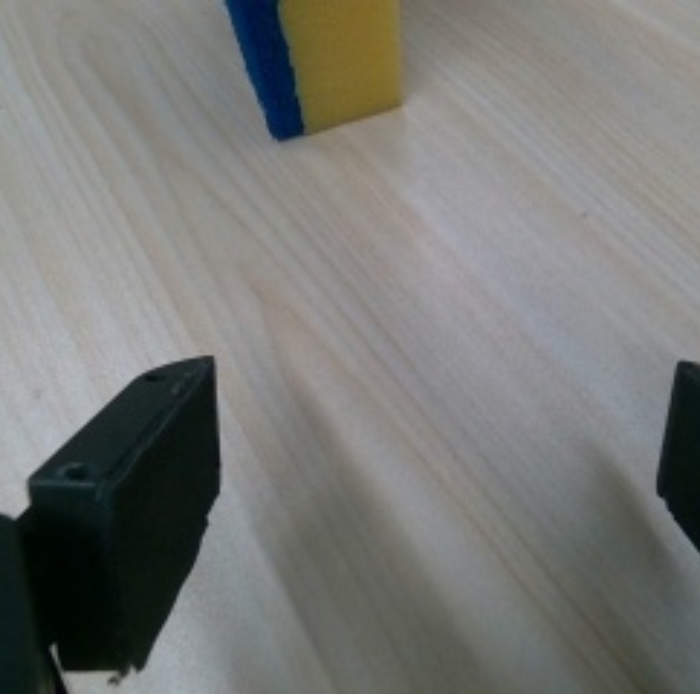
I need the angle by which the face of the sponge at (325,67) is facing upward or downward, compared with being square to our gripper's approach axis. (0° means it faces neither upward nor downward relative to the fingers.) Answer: 42 degrees downward
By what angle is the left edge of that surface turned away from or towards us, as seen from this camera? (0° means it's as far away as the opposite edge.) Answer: 17 degrees towards us
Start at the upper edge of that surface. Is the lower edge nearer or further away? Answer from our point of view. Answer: further away
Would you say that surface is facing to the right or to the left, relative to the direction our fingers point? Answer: to the right
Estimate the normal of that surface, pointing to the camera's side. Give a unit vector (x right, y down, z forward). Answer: x=0.28, y=0.83, z=-0.48
